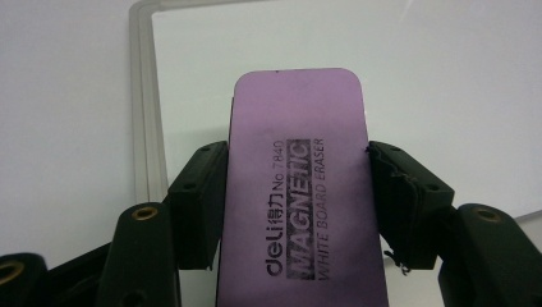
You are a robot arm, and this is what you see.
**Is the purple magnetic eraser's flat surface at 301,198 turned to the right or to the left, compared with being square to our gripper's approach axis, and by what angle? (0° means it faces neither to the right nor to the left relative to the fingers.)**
to the left by 2 degrees

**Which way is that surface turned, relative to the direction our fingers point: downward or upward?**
upward

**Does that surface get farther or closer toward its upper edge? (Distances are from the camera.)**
farther

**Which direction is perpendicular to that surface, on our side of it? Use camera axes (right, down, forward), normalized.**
(-0.02, -0.42, -0.91)

